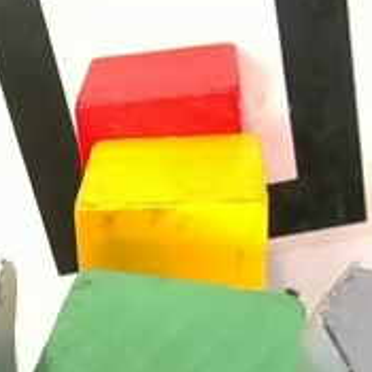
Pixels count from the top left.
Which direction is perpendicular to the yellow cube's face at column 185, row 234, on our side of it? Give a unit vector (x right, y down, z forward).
[-0.07, 0.37, -0.93]
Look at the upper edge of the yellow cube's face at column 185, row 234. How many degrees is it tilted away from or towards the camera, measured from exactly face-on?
towards the camera by 25°
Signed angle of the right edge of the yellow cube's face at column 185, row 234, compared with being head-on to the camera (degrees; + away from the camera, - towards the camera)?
-4
